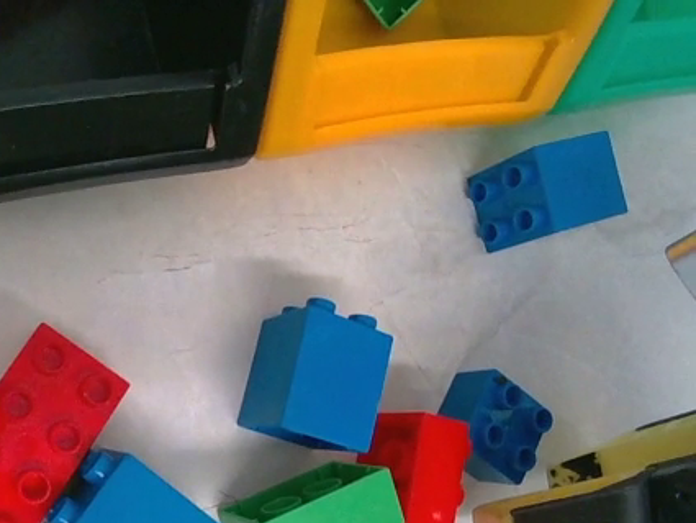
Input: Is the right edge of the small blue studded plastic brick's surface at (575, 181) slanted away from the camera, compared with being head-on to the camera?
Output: Yes
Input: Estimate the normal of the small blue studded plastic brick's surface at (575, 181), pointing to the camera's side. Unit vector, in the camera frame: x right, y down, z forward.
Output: [0.56, -0.21, -0.80]
